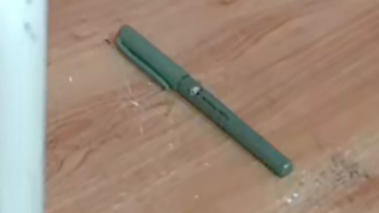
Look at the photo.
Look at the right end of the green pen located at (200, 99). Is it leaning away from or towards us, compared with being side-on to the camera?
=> Towards.
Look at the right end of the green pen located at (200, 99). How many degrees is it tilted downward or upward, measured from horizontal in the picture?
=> 39° down.
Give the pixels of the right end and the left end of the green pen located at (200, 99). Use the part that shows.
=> (290, 172) and (117, 32)
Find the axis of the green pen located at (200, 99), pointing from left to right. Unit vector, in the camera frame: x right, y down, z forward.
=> [0.72, 0.56, -0.40]
